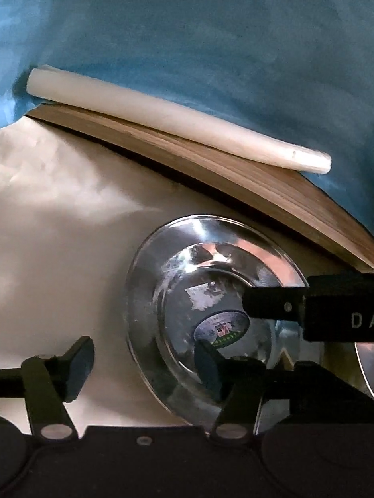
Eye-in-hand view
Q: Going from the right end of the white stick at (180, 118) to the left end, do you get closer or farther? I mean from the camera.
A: closer
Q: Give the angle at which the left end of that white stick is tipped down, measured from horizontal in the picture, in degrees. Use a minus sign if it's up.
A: -17
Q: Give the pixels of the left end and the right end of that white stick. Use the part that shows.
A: (26, 85) and (325, 179)
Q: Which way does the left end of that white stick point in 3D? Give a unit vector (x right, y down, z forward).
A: x=-0.92, y=-0.21, z=-0.33
